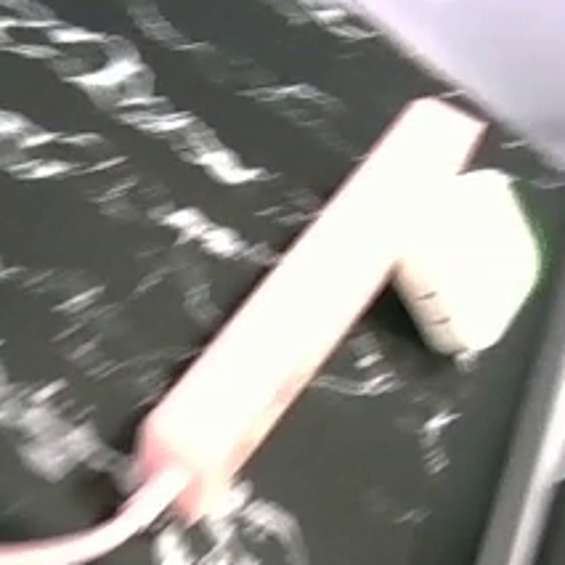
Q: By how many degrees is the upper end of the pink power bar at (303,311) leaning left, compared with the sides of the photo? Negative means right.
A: -35
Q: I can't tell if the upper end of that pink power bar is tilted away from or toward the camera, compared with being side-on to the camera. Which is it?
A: Away from the camera.
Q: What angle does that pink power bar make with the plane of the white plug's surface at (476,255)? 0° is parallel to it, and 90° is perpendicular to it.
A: 4°.
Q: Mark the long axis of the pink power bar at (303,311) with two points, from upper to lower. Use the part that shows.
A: (452,101) and (166,504)
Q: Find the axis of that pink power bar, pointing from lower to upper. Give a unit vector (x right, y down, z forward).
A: x=0.45, y=-0.60, z=0.66
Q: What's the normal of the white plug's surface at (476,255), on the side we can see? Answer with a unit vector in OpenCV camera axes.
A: x=0.65, y=-0.20, z=-0.73
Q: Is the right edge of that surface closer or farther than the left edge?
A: Farther.
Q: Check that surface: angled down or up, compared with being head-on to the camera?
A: Up.
